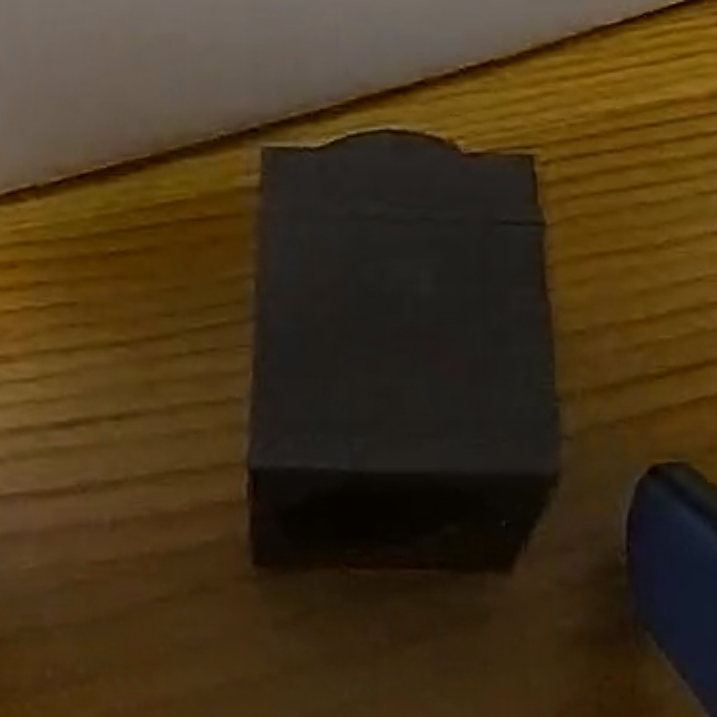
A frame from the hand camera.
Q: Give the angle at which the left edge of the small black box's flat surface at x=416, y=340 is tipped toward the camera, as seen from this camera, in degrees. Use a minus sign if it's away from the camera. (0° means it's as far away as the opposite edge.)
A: 5
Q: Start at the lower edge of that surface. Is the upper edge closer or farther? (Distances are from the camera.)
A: farther
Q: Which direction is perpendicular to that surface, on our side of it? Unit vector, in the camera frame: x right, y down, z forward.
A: (0.04, -0.45, -0.89)
